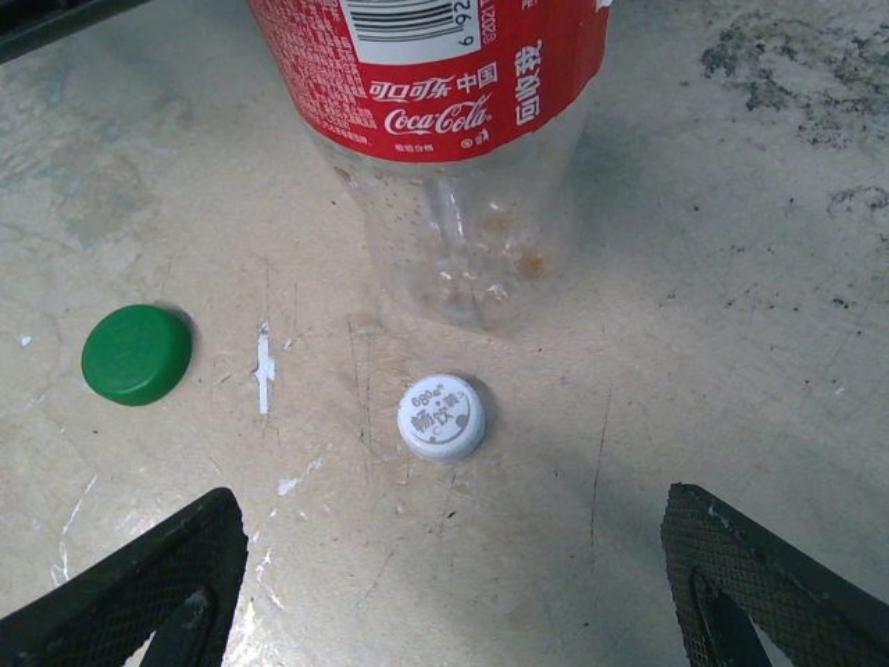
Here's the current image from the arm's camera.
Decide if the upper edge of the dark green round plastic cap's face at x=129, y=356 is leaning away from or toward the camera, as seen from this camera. Away from the camera.
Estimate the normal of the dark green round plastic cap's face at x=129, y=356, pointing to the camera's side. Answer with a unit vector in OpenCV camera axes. [-0.02, -0.35, -0.94]
